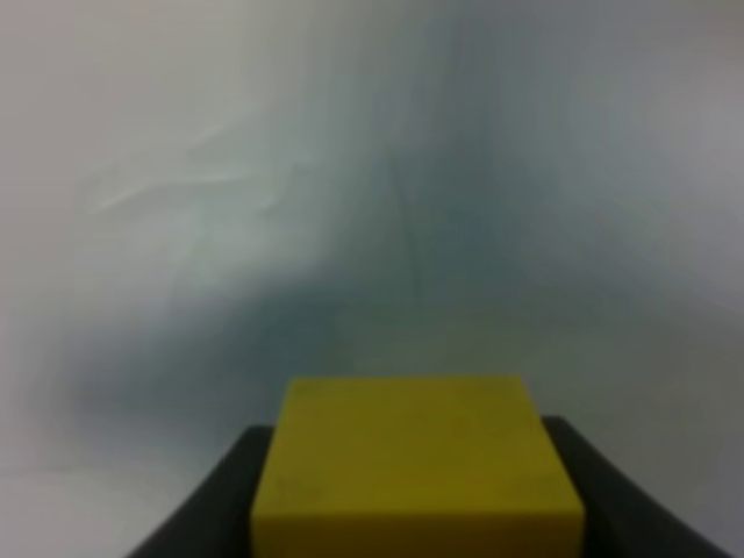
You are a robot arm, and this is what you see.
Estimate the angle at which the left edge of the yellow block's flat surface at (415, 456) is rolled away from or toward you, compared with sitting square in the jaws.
away from me by 2 degrees

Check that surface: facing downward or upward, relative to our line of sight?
upward

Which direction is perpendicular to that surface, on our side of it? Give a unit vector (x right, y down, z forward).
(-0.01, -0.95, -0.31)

